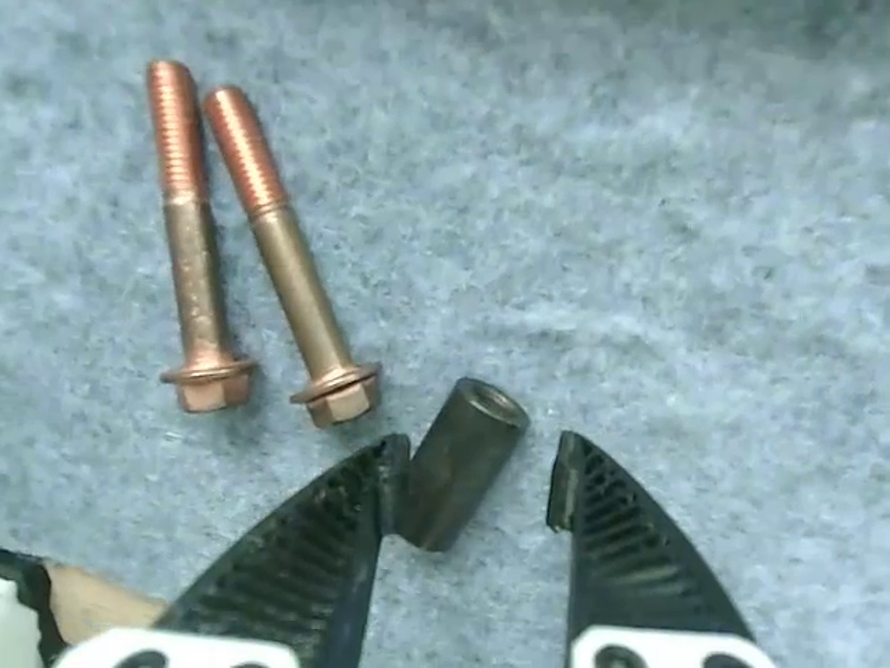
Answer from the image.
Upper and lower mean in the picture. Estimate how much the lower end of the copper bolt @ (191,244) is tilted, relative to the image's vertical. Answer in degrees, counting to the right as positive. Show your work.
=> Ends: lower (213,410); upper (167,61)
Result: 7
